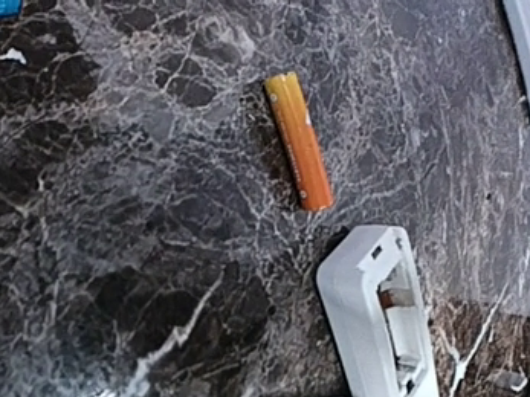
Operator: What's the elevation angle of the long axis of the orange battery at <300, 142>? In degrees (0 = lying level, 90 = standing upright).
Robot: 1 degree
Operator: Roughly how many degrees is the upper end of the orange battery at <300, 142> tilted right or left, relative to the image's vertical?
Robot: 16 degrees left
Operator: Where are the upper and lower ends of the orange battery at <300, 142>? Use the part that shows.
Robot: <279, 75> and <319, 210>
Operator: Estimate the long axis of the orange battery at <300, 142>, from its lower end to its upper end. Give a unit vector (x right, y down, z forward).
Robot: (-0.26, -0.94, -0.20)
